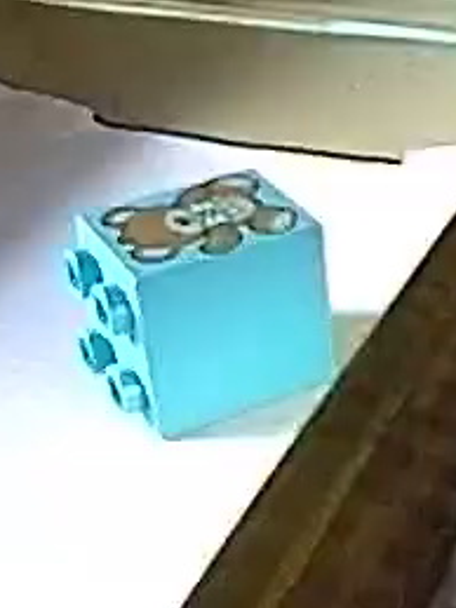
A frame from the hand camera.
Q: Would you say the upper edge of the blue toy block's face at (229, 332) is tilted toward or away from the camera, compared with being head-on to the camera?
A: Toward the camera.
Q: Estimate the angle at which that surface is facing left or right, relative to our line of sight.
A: Right by 24 deg.
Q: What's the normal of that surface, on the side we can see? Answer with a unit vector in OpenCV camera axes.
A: [0.39, 0.30, -0.87]
